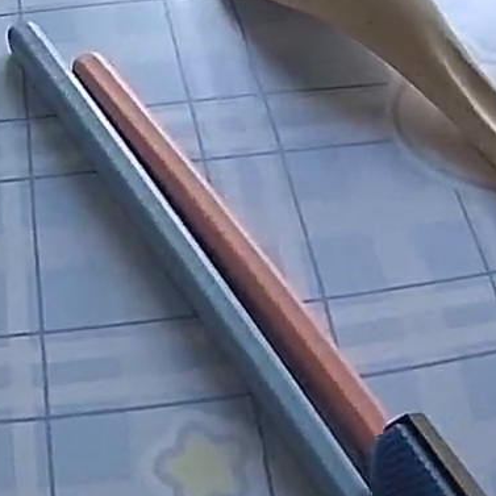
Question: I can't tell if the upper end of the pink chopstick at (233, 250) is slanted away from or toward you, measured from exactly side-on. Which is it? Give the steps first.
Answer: Ends: upper (79, 53); lower (380, 451)
Axis, lower to upper (right, down, forward): x=-0.57, y=-0.73, z=0.38
Result: Away

